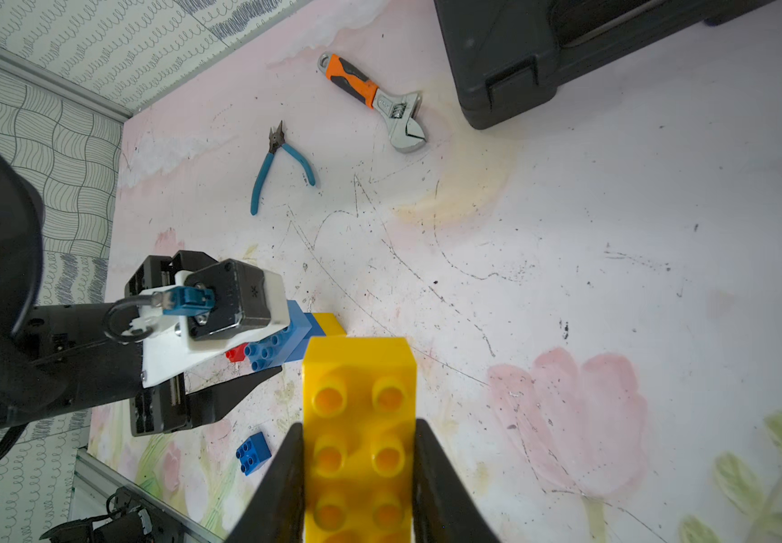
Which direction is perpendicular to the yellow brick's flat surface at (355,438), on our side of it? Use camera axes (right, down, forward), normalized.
(0.14, 0.04, -0.99)
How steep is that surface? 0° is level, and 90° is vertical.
34 degrees
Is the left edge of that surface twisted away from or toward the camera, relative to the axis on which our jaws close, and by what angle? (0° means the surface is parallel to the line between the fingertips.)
2 degrees toward
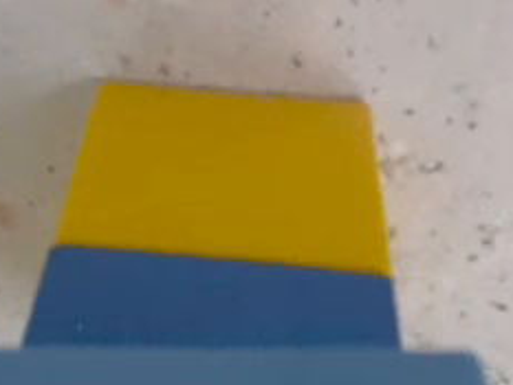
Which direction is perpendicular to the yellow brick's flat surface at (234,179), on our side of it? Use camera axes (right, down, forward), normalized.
(0.08, -0.91, -0.41)
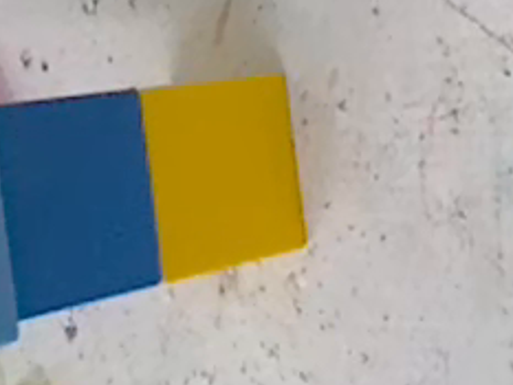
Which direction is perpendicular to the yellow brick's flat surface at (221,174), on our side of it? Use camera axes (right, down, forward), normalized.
(0.74, -0.05, -0.67)
